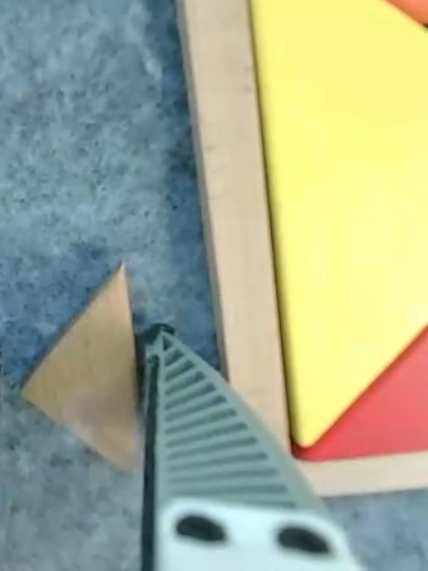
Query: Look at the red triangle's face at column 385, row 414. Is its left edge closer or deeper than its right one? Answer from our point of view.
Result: closer
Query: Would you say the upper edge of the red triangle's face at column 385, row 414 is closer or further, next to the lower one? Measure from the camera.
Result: closer
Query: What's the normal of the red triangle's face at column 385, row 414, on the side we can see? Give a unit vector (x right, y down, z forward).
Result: x=0.19, y=0.32, z=-0.93
